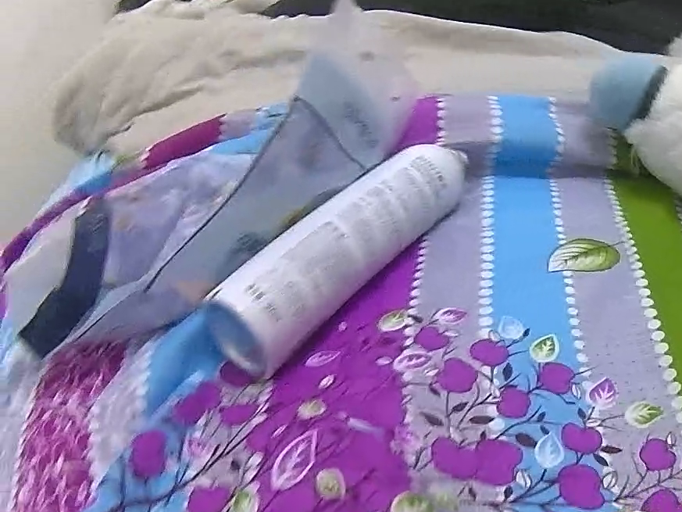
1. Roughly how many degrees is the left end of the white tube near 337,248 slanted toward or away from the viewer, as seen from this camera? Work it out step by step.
Ends: left 223,353; right 461,153
Axis, right to left (right, down, forward): x=-0.64, y=0.53, z=-0.56
Result: 37 deg toward.
